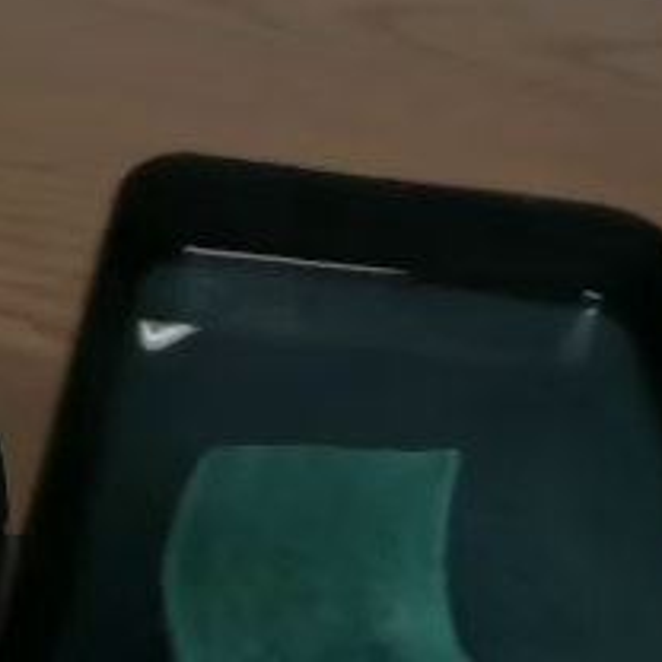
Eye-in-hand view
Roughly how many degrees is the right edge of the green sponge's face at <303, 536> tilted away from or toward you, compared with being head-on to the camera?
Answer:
Away by 8°.
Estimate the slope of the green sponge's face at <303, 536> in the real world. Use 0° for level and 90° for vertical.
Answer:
7°.
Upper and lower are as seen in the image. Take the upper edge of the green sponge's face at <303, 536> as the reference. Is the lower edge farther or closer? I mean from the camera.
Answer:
Closer.
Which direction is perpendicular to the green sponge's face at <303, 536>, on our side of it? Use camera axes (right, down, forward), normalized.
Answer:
(0.14, -0.61, -0.78)
